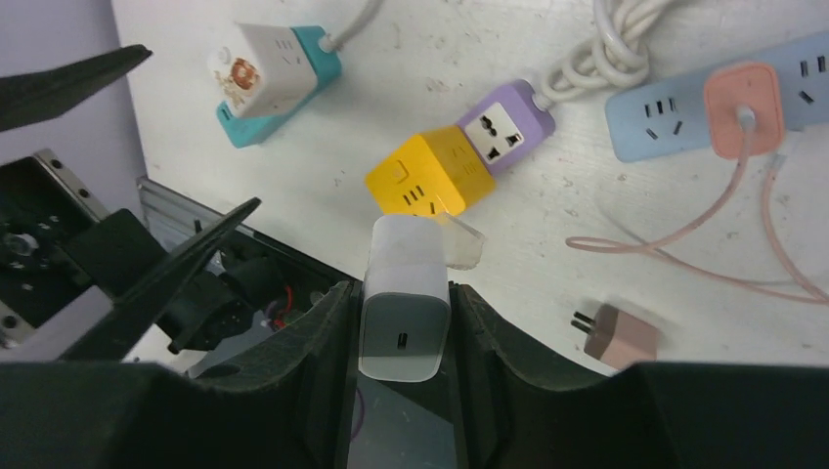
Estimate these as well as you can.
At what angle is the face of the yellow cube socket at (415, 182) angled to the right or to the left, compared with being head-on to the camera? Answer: Left by 30°.
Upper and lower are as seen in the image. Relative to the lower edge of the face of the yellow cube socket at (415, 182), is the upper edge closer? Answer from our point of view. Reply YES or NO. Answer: YES
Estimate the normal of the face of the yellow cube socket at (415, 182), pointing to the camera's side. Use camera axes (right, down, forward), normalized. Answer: (-0.49, 0.33, -0.81)
